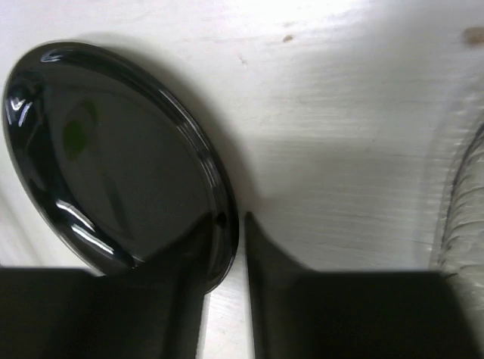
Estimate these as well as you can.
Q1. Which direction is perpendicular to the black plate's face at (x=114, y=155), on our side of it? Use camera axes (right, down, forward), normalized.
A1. x=-0.38, y=0.46, z=-0.81

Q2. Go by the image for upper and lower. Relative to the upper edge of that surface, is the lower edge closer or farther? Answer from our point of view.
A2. farther

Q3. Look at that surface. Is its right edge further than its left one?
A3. no

